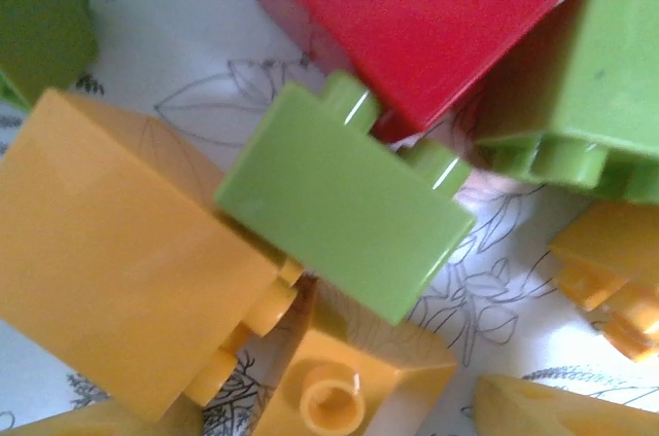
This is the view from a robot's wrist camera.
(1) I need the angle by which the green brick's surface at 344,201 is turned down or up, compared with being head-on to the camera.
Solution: 5 deg down
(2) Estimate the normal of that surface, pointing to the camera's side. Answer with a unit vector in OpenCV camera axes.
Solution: x=-0.01, y=0.13, z=-0.99
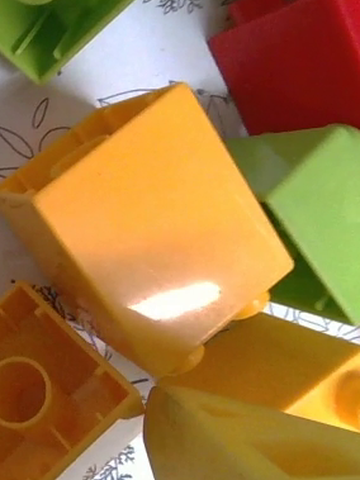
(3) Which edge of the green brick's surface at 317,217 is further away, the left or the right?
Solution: The right edge
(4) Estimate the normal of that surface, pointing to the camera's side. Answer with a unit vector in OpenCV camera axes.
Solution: x=0.55, y=0.11, z=-0.83
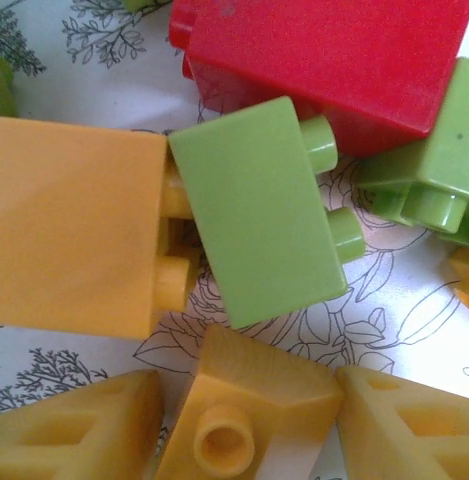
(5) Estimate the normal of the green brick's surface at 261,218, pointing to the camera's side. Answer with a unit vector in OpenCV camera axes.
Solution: x=0.00, y=0.09, z=-1.00
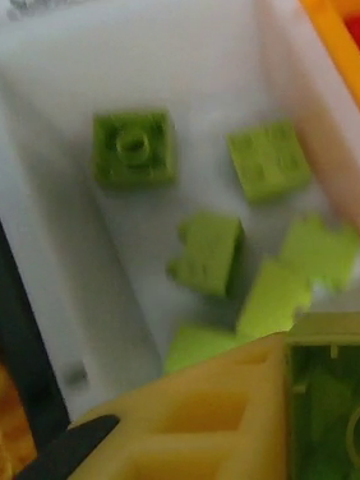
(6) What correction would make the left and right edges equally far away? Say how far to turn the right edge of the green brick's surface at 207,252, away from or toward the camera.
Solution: Turn it 11 deg away from the camera
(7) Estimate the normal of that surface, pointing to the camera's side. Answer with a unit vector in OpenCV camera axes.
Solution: x=-0.23, y=-0.20, z=-0.95
